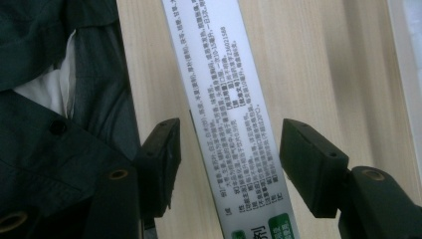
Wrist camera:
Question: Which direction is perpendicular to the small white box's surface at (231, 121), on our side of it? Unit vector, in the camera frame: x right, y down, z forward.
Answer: (0.03, 0.04, -1.00)

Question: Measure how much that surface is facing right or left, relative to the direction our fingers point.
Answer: 1° right

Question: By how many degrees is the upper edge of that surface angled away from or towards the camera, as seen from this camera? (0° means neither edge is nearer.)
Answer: 3° towards

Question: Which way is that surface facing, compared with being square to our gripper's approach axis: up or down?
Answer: up

